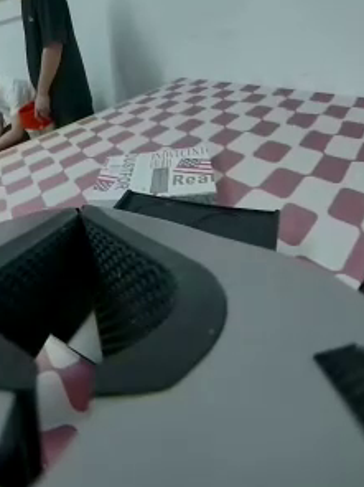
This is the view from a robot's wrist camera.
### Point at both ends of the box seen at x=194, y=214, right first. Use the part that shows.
x=279, y=230 and x=117, y=194

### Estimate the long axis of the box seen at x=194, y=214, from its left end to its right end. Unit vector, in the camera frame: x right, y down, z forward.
[0.91, 0.27, -0.31]

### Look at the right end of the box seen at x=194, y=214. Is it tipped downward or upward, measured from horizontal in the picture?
downward

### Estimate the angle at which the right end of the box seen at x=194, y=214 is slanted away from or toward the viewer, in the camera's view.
toward the viewer by 19 degrees

